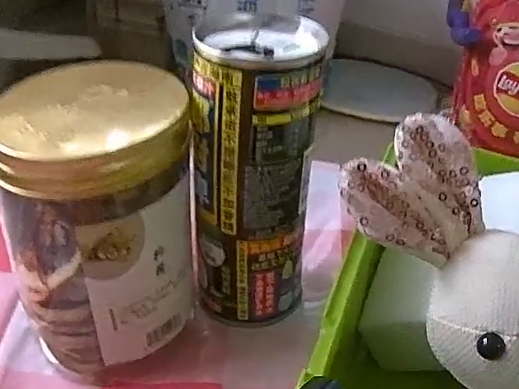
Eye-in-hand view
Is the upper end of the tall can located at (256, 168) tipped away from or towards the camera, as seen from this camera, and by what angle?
towards by 33 deg

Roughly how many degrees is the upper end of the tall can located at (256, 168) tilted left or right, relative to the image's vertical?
right by 4 deg

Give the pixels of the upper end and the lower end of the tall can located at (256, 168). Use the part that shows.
(273, 14) and (248, 324)

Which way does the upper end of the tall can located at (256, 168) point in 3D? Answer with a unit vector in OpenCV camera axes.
[0.06, -0.84, -0.55]

